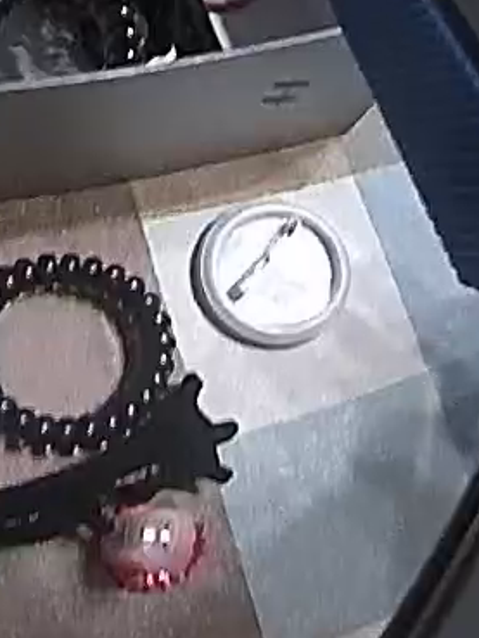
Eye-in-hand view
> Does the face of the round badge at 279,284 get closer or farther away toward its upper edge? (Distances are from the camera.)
Farther away
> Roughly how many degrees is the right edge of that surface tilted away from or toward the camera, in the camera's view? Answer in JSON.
{"direction": "away", "degrees": 25}
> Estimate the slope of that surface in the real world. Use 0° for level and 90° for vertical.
1 degree
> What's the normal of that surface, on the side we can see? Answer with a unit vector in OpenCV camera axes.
x=0.37, y=-0.28, z=-0.88
